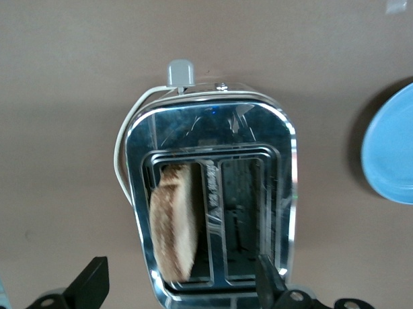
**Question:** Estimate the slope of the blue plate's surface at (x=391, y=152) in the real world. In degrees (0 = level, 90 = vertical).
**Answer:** 2 degrees

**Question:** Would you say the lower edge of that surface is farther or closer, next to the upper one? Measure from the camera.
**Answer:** Farther

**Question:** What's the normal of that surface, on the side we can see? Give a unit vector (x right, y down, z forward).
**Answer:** [0.02, 0.31, -0.95]

